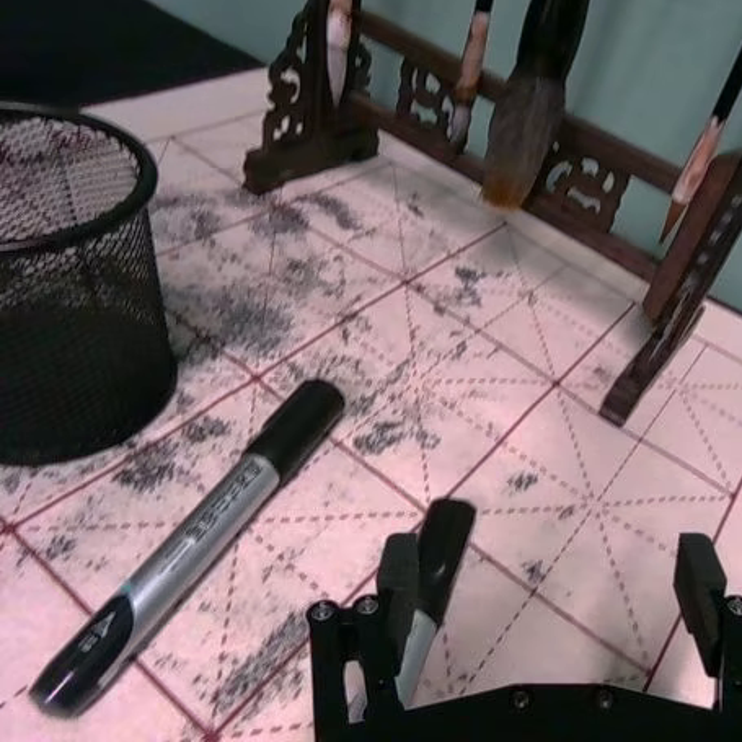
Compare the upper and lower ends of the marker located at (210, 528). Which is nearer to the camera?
The lower end
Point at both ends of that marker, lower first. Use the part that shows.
(48, 714) and (333, 386)
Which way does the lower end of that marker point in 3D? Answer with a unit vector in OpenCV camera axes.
(-0.49, 0.61, -0.63)
